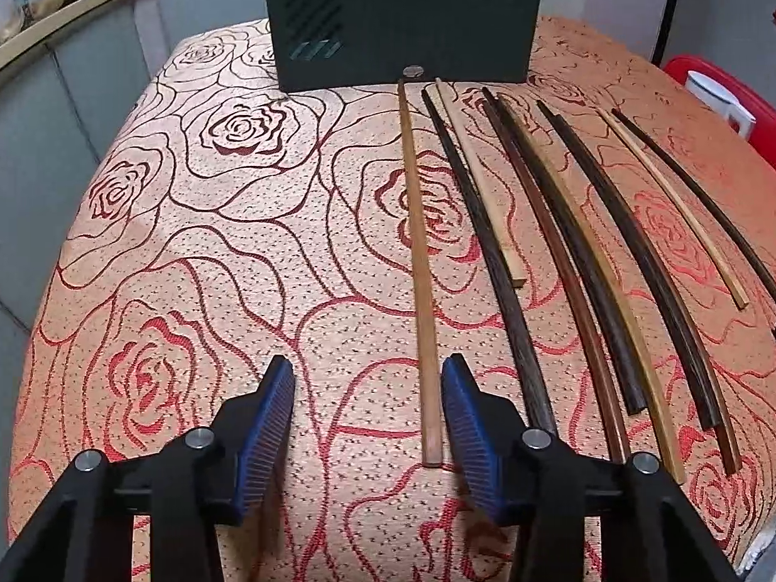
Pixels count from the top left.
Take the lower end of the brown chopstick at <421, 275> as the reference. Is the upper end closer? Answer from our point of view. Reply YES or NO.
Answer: NO
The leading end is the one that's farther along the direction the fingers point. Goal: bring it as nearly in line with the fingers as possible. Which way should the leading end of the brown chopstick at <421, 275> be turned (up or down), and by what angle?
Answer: Turn it 36 degrees down.
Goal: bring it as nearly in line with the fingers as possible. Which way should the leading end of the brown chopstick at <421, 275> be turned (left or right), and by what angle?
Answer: Turn it 2 degrees left.
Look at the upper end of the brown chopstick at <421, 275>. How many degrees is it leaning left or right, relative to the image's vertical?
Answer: 5 degrees left.
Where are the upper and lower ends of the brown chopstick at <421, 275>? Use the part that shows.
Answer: <400, 83> and <433, 468>
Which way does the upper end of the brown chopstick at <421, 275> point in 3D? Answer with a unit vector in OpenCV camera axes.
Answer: (-0.01, -0.81, 0.58)
